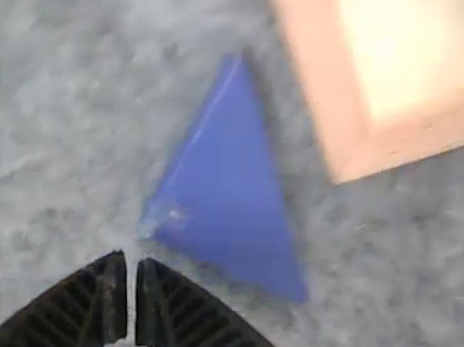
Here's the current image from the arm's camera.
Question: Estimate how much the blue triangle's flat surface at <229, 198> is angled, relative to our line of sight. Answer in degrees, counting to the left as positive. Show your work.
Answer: Normal (right, down, forward): (0.09, 0.45, -0.89)
Result: -5

